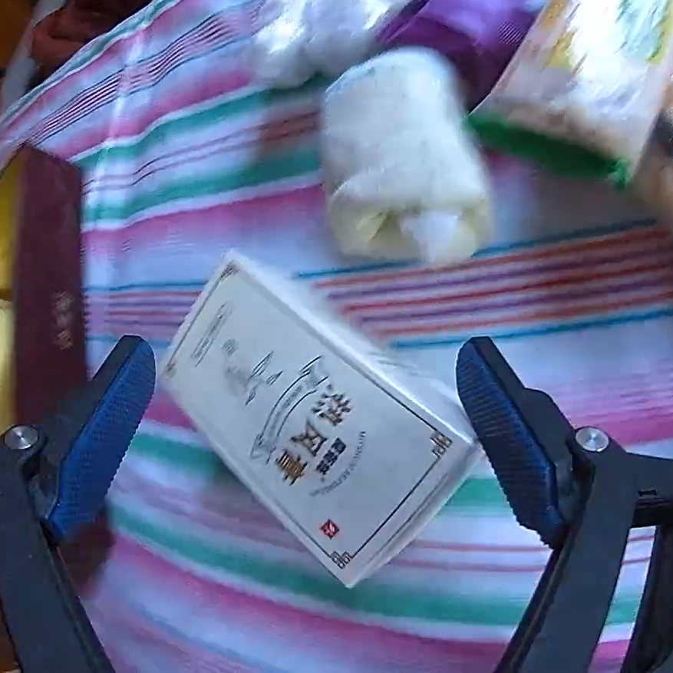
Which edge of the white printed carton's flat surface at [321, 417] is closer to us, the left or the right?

Right

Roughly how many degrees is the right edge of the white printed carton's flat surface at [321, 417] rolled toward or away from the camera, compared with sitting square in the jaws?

32° toward

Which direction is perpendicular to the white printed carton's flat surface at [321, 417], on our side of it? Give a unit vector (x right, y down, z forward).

[-0.47, -0.14, -0.87]

